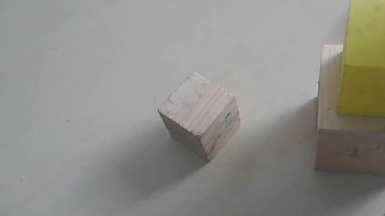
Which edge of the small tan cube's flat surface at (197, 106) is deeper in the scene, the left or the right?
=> Left
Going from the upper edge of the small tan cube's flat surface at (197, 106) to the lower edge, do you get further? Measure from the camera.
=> No
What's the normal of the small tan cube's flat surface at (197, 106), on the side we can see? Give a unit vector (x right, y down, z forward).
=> (-0.19, -0.52, -0.83)
